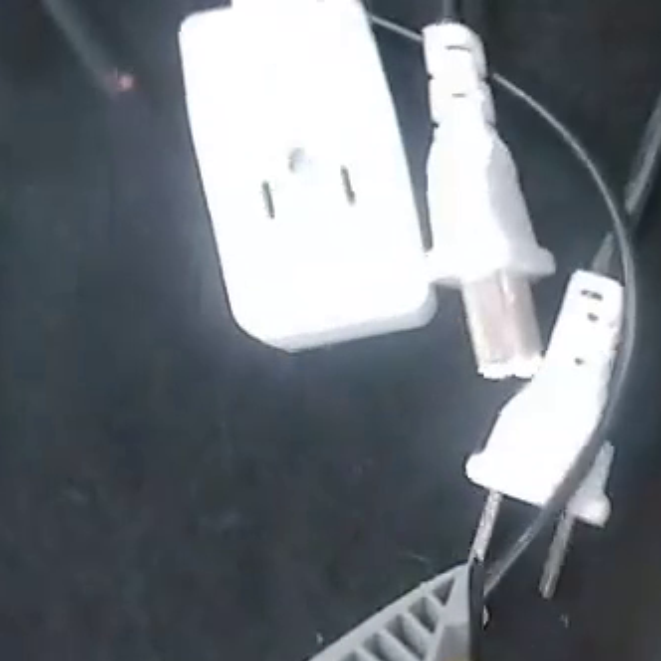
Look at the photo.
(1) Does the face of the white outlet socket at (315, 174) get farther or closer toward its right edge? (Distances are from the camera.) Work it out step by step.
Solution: Normal (right, down, forward): [-0.31, -0.13, -0.94]
Result: closer
